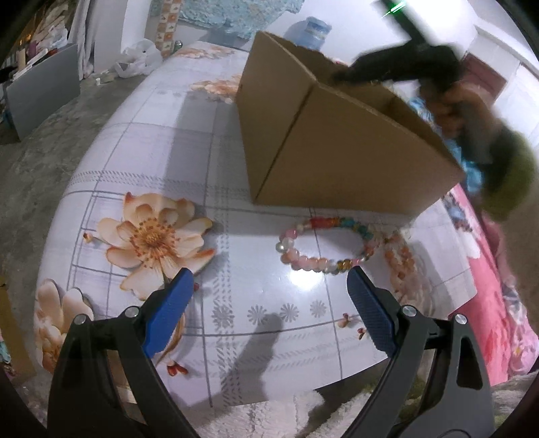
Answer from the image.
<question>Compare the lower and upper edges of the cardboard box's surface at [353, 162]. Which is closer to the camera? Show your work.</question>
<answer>Normal (right, down, forward): (0.17, 0.87, -0.47)
Result: the upper edge</answer>
